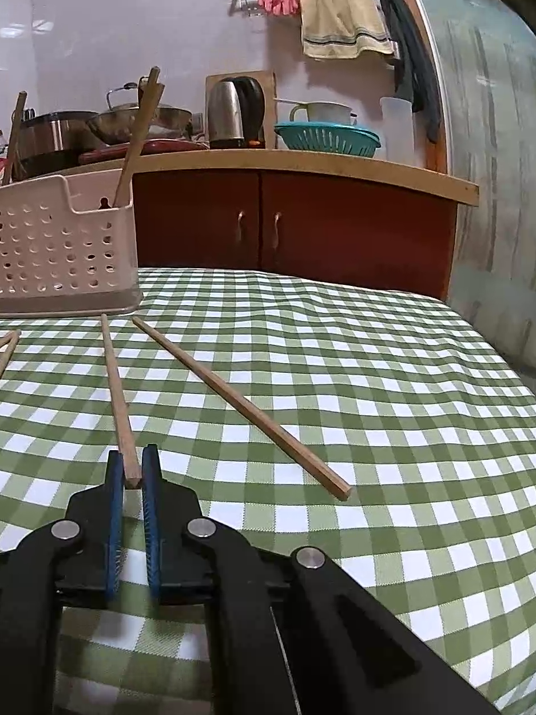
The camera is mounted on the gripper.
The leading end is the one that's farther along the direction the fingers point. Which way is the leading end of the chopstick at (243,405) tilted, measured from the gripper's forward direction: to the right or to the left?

to the left

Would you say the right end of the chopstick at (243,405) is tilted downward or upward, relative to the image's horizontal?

downward

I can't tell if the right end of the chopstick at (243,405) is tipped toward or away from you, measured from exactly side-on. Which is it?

toward me

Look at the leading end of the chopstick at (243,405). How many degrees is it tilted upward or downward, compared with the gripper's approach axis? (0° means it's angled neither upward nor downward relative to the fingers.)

14° upward

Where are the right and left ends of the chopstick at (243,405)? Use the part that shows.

(349,496) and (133,318)

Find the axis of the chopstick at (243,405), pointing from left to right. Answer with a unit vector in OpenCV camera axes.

[0.67, 0.40, -0.62]

